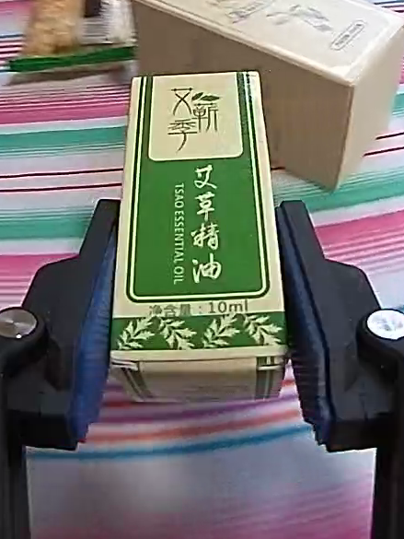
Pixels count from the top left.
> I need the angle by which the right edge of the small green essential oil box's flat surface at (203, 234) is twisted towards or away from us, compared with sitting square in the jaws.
3° towards
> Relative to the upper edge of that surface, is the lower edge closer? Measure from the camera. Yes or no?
Yes
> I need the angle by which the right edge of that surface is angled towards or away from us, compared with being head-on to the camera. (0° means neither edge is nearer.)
3° towards
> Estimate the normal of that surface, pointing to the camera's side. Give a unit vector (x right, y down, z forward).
x=-0.05, y=-0.43, z=-0.90
